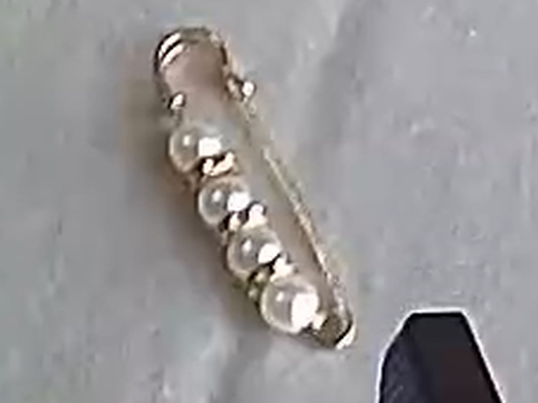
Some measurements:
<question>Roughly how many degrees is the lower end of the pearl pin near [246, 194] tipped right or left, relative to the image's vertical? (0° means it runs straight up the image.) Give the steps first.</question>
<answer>Ends: lower [321, 357]; upper [171, 31]
Result: right by 25 deg</answer>
